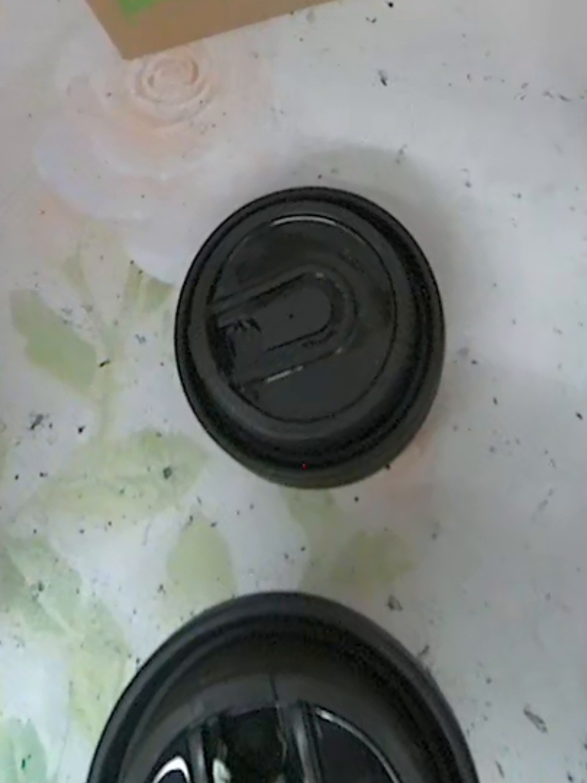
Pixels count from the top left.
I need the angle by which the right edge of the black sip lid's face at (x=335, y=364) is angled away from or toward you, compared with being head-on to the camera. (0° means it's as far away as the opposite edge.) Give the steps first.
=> Normal (right, down, forward): x=-0.17, y=-0.16, z=-0.97
Result: toward by 7°
